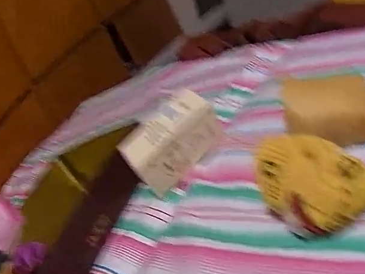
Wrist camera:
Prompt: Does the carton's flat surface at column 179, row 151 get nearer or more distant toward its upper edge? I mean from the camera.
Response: nearer

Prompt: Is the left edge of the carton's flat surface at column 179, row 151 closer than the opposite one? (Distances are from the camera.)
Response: yes

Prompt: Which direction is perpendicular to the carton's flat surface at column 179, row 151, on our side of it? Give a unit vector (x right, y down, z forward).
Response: [0.45, 0.36, -0.82]

